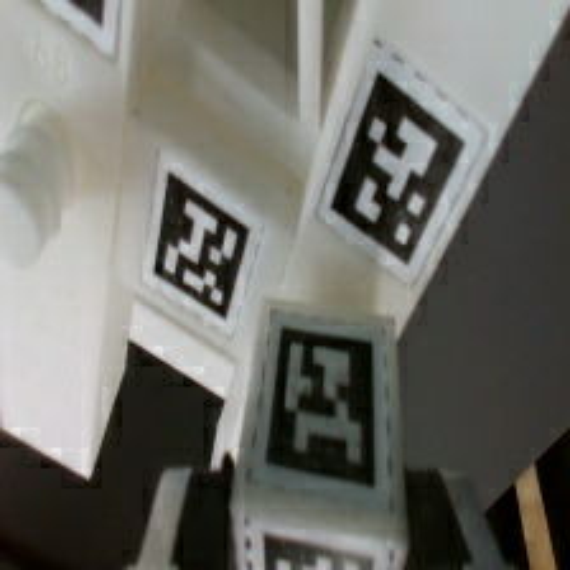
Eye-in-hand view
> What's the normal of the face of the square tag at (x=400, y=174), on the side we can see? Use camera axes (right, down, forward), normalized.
(-0.12, 0.66, -0.74)
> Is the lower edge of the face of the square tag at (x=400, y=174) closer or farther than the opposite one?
Farther
